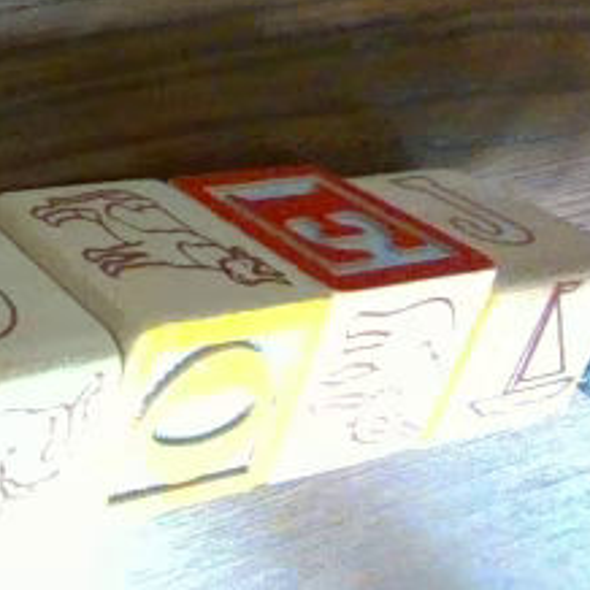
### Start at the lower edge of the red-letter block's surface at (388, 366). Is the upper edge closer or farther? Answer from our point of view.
Closer.

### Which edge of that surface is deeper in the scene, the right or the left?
Right.

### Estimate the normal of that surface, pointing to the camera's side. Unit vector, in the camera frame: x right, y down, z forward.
x=0.70, y=0.51, z=-0.50

